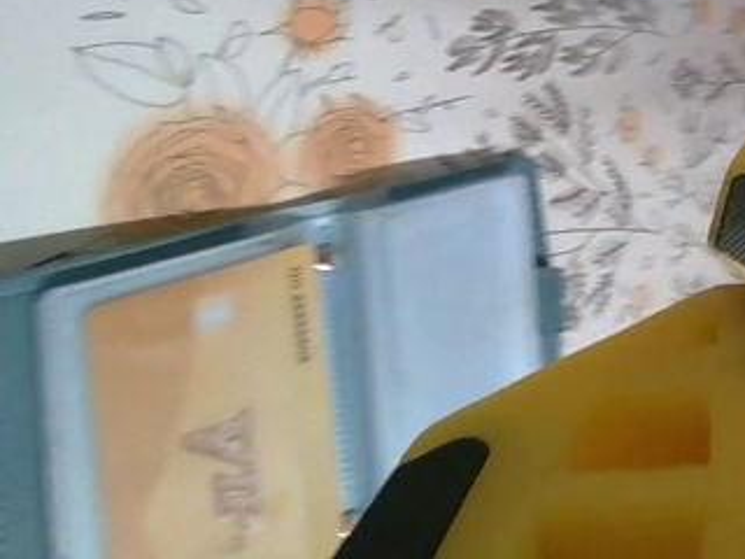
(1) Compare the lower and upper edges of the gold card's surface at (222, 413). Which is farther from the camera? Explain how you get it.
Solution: Normal (right, down, forward): (0.59, 0.10, -0.80)
Result: The lower edge
